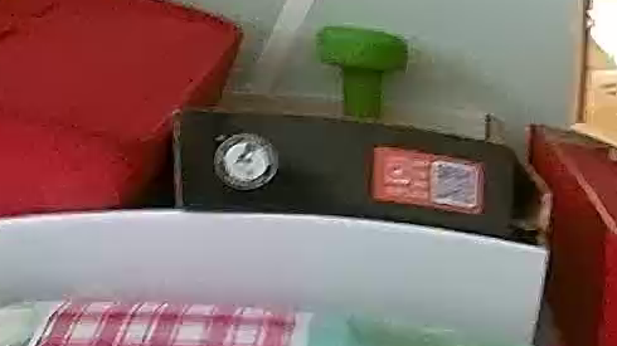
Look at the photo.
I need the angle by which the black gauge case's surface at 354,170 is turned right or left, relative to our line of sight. 6 degrees right
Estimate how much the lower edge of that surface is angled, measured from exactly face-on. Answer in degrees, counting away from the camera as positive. -1
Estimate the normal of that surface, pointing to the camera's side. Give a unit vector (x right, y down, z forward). [0.04, -0.02, -1.00]
